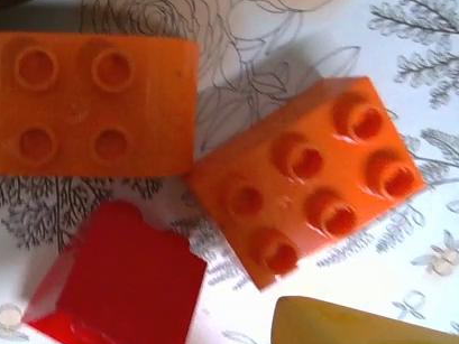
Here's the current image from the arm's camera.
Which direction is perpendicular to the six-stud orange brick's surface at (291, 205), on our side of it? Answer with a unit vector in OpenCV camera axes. (0.30, 0.15, -0.94)
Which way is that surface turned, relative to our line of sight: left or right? Right
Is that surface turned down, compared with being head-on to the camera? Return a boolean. True
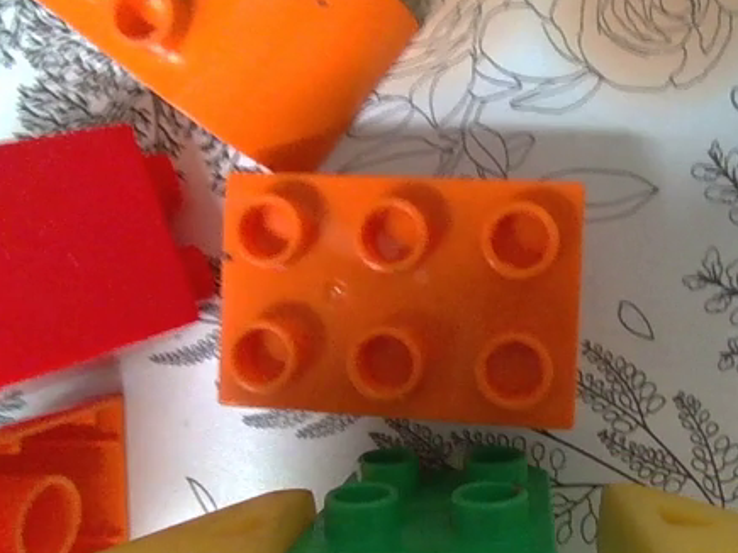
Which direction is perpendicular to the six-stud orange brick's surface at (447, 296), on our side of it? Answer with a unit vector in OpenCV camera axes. (-0.22, 0.02, -0.98)
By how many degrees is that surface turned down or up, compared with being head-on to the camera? Down by 3 degrees
